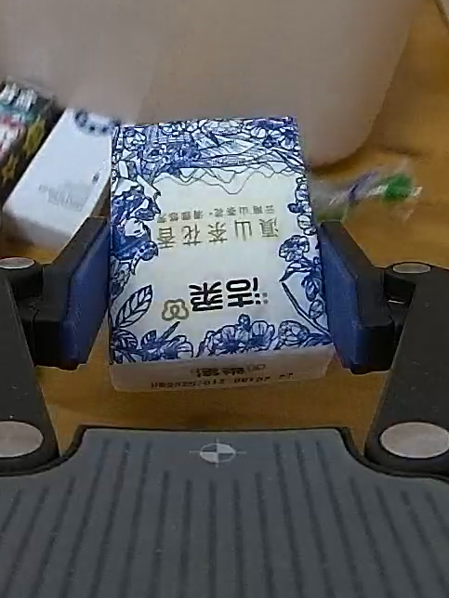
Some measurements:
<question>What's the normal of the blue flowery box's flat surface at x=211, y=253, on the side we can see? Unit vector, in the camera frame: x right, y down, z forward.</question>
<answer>(-0.01, -0.36, -0.93)</answer>
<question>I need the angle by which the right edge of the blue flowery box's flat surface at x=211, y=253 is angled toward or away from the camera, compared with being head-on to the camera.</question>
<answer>2° toward the camera</answer>
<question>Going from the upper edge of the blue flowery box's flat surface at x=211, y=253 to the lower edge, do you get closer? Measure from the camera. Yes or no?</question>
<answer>Yes</answer>
